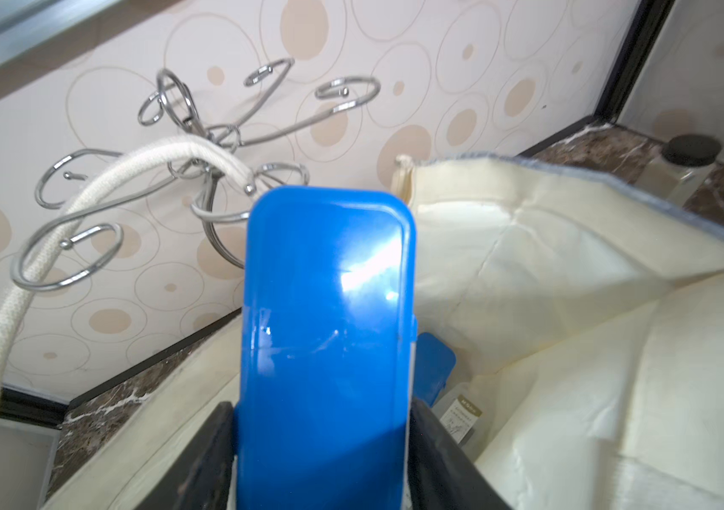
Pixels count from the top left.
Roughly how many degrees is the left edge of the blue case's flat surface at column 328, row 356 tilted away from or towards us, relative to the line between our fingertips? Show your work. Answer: Normal (right, down, forward): [0.10, -0.03, -0.99]
Line between the fingertips: [0.99, 0.00, 0.15]
Result: Away from us by 3°.
